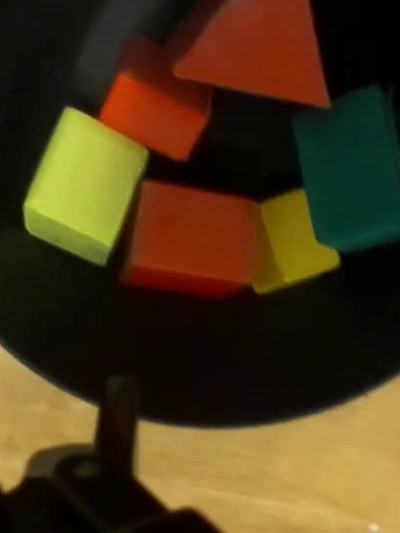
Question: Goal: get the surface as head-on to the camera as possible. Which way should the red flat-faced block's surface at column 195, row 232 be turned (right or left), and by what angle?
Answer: turn it left by 12 deg

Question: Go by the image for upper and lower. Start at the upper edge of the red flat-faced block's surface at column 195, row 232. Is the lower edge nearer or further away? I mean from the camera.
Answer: nearer

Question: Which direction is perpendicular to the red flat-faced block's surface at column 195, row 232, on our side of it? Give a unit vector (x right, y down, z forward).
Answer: x=0.20, y=-0.14, z=-0.97

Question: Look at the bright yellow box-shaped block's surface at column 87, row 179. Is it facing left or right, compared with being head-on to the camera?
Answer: right

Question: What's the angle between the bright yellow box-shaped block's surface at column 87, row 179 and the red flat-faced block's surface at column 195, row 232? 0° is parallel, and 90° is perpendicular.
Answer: 9 deg

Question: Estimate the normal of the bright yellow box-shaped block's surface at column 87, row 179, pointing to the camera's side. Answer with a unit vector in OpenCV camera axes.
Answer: x=0.33, y=-0.05, z=-0.94

